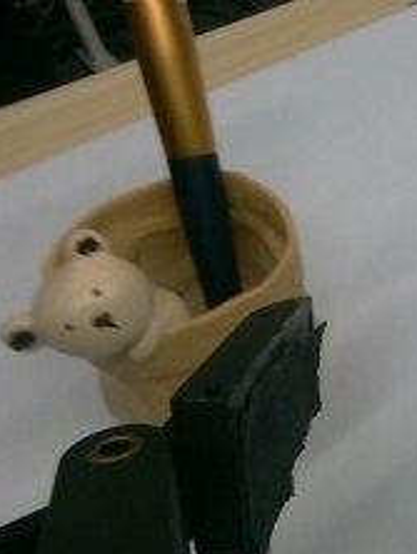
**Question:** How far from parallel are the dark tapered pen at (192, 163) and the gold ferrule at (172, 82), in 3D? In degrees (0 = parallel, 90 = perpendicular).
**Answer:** 1°

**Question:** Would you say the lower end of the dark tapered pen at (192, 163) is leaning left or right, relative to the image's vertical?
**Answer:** Right

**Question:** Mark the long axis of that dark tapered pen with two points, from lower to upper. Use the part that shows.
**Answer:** (224, 303) and (155, 0)

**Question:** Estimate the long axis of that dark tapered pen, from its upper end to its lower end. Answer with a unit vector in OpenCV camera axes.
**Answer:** x=0.20, y=0.94, z=0.27

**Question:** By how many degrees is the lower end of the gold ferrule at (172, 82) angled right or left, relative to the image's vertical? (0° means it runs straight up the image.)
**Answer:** 13° right

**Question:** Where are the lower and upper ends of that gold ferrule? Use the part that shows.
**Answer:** (190, 156) and (153, 0)

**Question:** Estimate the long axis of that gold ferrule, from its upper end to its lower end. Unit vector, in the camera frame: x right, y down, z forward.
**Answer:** x=0.21, y=0.95, z=0.24

